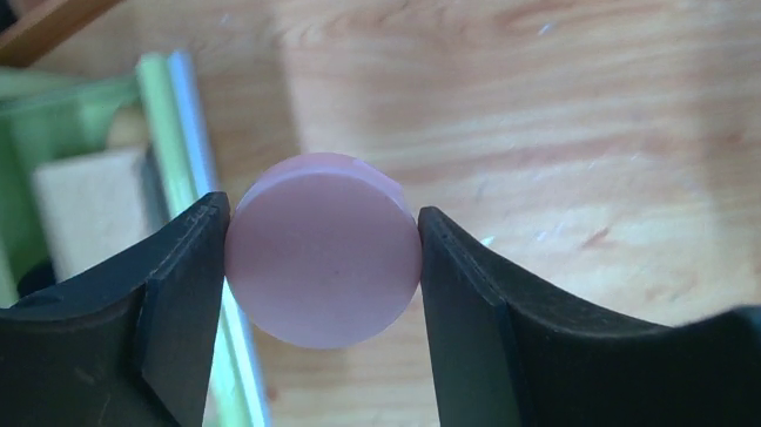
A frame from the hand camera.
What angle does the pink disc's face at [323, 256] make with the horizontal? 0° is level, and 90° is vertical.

10°

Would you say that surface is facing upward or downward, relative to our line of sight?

down

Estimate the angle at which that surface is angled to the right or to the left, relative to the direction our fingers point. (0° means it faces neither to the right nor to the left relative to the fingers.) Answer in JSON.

{"direction": "none", "degrees": 0}

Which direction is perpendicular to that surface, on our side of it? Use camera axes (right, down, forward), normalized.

[0.09, 0.34, -0.94]

